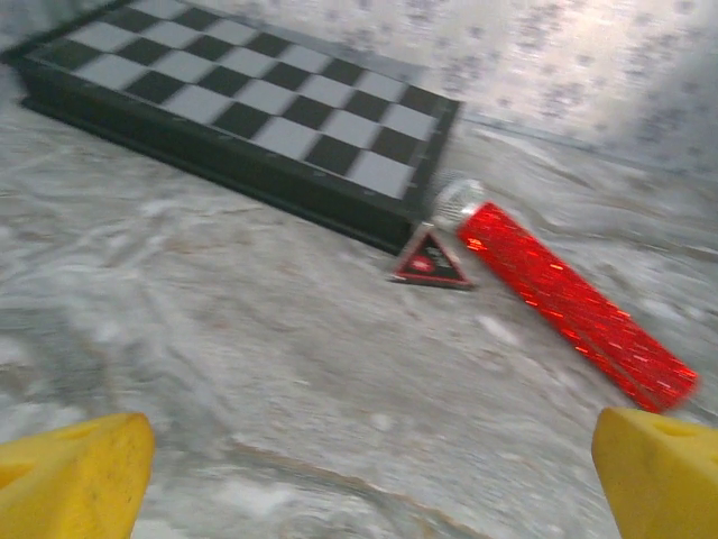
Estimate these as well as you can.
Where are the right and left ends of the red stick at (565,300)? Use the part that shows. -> (681,402) and (470,215)
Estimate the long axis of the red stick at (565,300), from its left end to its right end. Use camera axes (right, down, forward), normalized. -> [0.65, 0.68, -0.34]
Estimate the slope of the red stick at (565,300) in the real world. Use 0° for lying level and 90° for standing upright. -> 2 degrees
